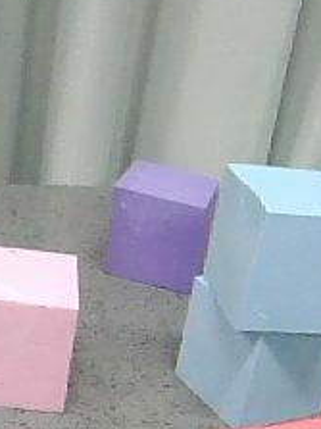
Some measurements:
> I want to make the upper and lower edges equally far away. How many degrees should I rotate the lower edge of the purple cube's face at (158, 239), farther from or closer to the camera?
Turn it 21 deg closer to the camera.
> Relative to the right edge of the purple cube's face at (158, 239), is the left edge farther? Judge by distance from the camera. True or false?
True.
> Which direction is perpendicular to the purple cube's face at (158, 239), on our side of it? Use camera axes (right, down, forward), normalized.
x=-0.23, y=0.33, z=-0.92
